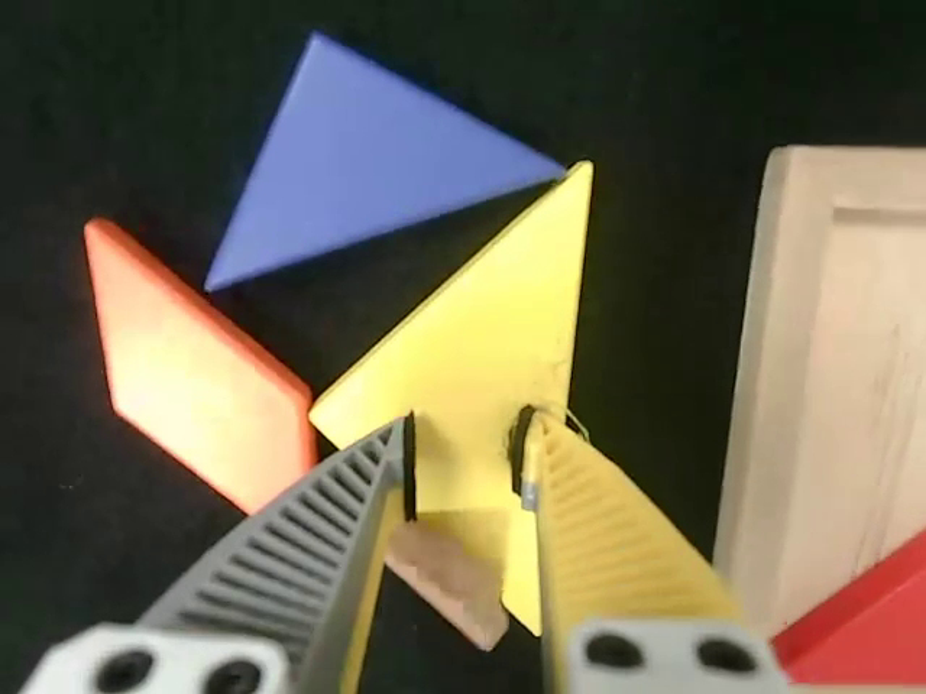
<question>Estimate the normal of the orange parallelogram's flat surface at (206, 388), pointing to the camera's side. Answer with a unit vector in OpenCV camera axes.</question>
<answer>x=0.03, y=0.25, z=-0.97</answer>
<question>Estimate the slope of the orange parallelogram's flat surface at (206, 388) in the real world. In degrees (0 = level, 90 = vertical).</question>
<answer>2°</answer>
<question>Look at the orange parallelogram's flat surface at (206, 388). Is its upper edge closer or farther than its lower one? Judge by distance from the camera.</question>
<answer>closer</answer>
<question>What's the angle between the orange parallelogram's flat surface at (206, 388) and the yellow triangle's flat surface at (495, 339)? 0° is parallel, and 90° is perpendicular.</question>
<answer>1°</answer>
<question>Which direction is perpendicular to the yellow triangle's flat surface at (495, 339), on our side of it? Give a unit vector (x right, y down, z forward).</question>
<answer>x=0.01, y=0.25, z=-0.97</answer>
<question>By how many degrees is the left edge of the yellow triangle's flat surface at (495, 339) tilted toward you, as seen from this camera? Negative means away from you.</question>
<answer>4</answer>
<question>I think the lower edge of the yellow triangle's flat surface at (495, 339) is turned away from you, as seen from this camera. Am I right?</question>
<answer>yes</answer>
